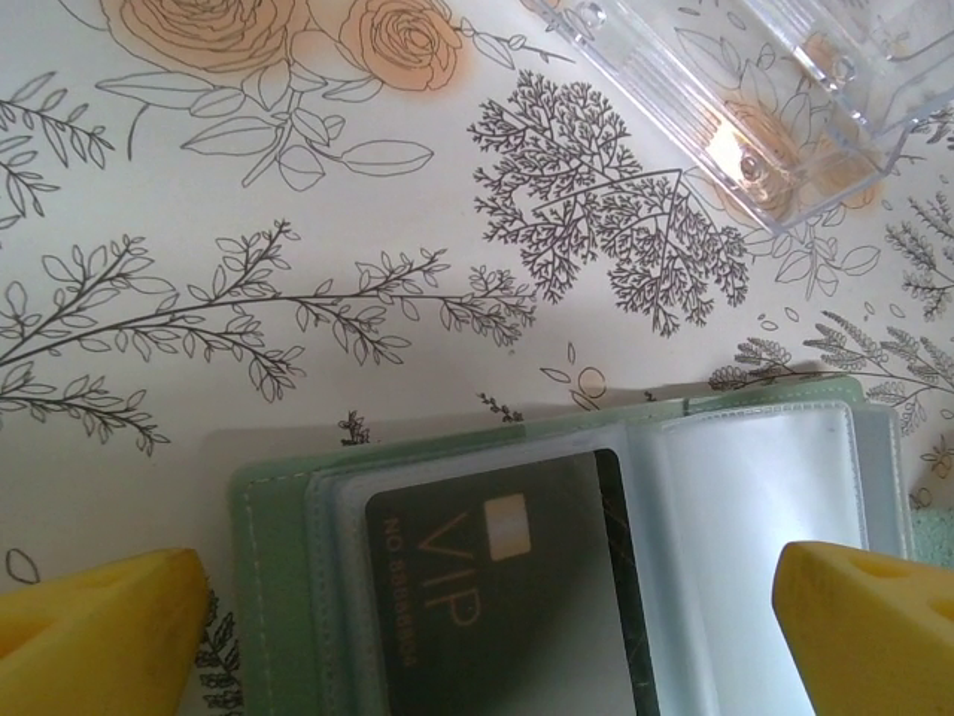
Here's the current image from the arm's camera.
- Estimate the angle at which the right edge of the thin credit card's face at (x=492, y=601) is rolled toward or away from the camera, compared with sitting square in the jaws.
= away from the camera by 25 degrees
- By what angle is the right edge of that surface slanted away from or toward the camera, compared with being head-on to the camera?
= away from the camera by 25 degrees
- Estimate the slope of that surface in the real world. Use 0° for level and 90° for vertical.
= 2 degrees
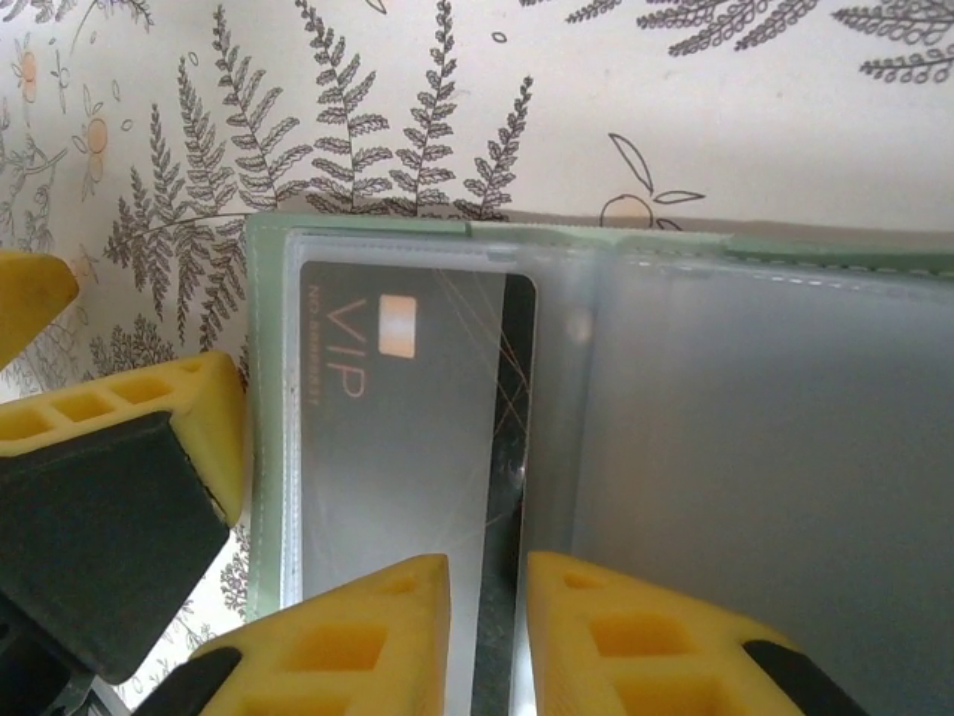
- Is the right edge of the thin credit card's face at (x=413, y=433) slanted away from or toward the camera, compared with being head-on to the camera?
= toward the camera
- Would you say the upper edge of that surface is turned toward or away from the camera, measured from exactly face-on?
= toward the camera
